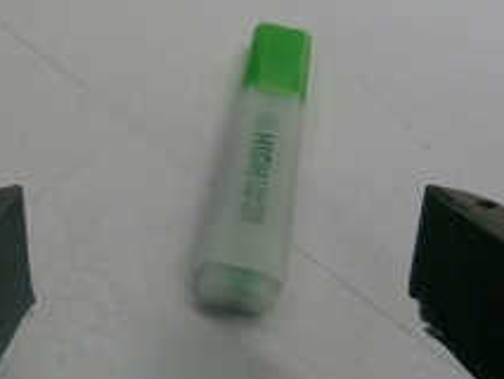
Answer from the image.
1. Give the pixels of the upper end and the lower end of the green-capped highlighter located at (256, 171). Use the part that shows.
(284, 26) and (229, 313)
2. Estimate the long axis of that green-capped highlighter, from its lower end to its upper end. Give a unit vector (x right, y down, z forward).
x=0.15, y=-0.78, z=0.61
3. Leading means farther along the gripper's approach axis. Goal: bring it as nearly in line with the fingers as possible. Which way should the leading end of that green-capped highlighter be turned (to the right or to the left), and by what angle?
turn it to the left by 17 degrees
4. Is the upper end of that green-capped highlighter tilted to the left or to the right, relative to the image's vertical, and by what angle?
to the right by 11 degrees
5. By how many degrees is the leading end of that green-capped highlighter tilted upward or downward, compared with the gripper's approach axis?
upward by 35 degrees
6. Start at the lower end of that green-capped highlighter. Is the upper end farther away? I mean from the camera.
yes
